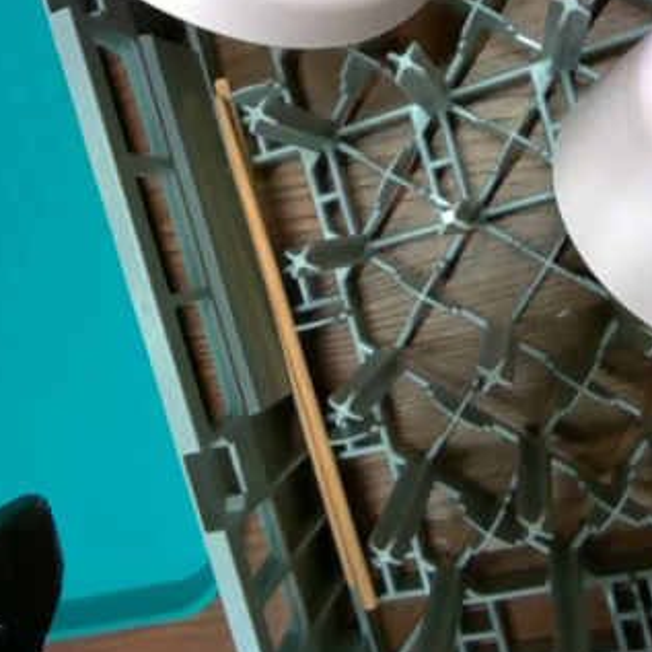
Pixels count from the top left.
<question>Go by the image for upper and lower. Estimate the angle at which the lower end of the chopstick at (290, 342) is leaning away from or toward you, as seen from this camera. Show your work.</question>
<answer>Ends: lower (366, 613); upper (216, 79)
Axis, upper to lower (right, down, forward): x=0.27, y=0.96, z=0.08
Result: Away by 6°</answer>
